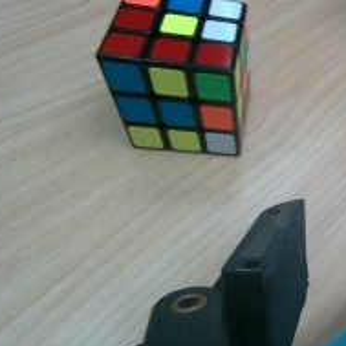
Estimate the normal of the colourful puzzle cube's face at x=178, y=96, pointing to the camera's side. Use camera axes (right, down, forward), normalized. (-0.21, 0.77, -0.60)
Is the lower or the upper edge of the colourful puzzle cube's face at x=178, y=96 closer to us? The upper edge.
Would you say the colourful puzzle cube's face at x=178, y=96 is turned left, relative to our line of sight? Yes.
